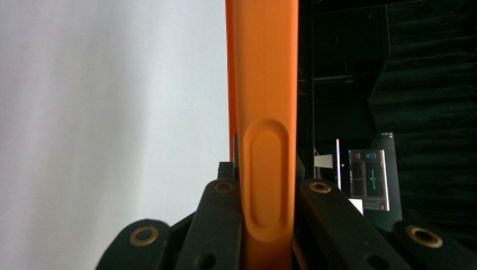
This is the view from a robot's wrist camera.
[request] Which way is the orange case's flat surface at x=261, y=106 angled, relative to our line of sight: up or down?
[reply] Down
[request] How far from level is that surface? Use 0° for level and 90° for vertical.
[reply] 74°
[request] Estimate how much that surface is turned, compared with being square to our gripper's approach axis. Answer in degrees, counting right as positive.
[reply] -2
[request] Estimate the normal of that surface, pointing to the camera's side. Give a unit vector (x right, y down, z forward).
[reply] (-0.03, 0.29, -0.96)
